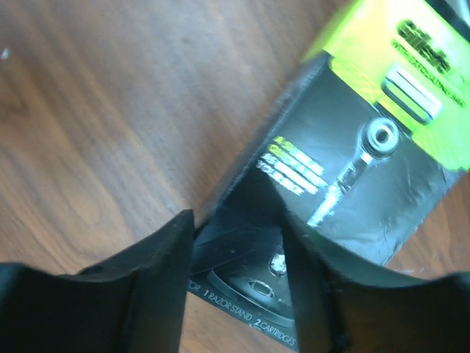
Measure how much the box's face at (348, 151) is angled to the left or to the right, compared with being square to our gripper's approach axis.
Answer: 6° right.
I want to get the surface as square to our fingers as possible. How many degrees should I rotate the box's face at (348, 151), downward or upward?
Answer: Turn it 37° down.
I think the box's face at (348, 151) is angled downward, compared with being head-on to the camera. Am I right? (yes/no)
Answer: Yes.
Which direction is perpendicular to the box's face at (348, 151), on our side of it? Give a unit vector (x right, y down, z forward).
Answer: [0.06, 0.21, -0.98]
